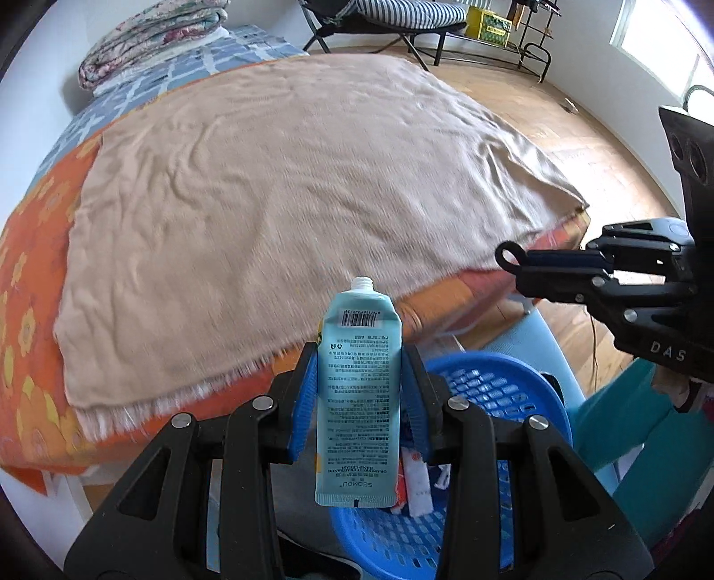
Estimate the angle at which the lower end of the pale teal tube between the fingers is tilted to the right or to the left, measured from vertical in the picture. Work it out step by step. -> Ends: lower (354, 508); upper (363, 276)
Result: 2 degrees to the left
